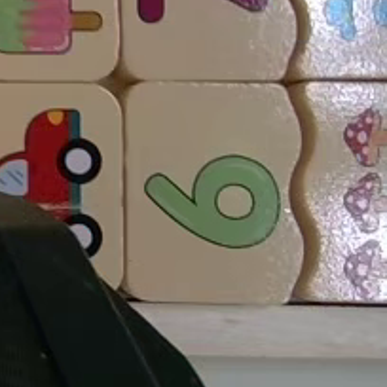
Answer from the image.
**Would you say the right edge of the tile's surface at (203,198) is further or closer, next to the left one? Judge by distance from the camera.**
further

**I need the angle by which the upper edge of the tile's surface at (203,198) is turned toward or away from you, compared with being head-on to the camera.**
1° toward

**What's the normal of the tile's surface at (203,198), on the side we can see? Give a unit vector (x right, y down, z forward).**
x=0.44, y=0.01, z=-0.90

